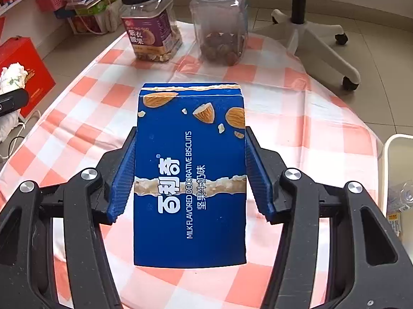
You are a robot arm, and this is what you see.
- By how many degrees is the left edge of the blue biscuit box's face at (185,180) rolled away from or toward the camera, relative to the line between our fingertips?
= 0°.
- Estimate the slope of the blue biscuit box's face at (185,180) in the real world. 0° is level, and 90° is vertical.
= 24°.
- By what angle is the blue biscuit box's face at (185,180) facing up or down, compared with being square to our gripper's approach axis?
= 41° up.
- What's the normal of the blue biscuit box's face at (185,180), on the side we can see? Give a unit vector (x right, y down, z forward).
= (0.07, -0.12, -0.99)
